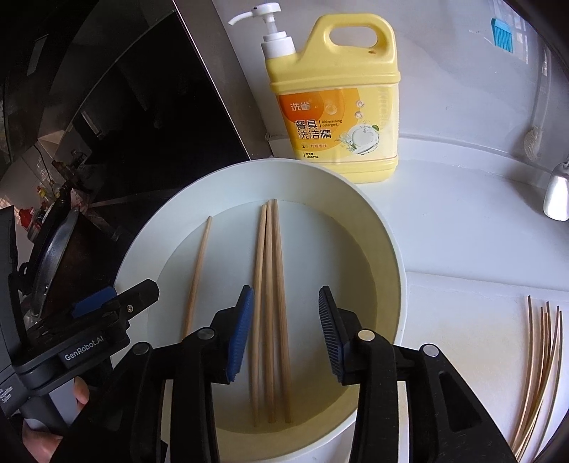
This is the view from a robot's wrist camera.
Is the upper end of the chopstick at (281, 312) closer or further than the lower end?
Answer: further
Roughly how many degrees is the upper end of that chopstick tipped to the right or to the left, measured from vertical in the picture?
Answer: left by 3°
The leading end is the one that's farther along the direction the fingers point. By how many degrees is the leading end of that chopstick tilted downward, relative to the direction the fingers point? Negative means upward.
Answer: -42
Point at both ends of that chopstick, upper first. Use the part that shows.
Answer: (275, 199) and (289, 422)
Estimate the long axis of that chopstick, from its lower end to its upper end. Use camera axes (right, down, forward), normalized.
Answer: x=-0.06, y=-0.80, z=0.59
